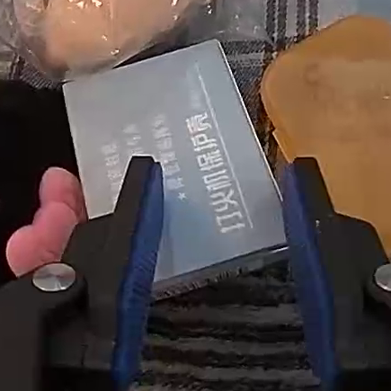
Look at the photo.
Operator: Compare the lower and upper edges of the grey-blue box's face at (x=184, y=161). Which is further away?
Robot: Upper
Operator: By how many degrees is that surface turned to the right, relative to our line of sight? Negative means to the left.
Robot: -15
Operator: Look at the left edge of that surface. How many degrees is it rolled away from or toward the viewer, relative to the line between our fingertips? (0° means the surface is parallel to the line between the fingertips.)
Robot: 11° away
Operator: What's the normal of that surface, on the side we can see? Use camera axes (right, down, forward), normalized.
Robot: (-0.22, -0.38, -0.90)
